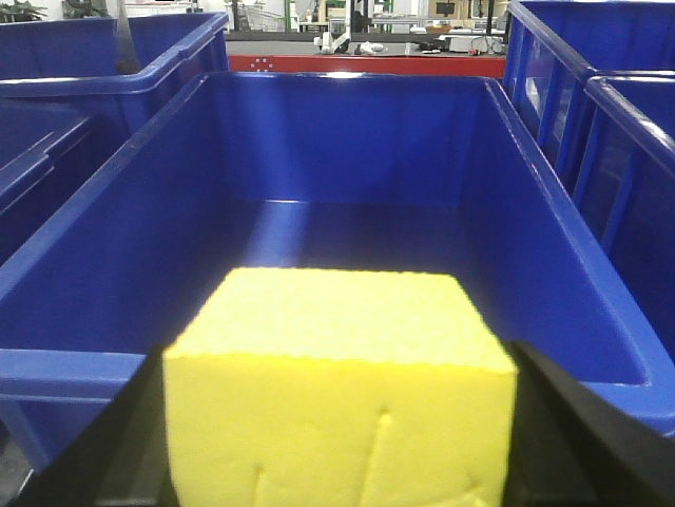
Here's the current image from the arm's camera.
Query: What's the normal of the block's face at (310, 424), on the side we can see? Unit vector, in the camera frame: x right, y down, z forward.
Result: x=-0.03, y=0.36, z=-0.93
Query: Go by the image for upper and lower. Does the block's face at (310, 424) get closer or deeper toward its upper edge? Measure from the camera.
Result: Closer
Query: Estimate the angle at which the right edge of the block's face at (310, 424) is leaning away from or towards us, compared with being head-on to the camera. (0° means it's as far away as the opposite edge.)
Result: 6 degrees towards
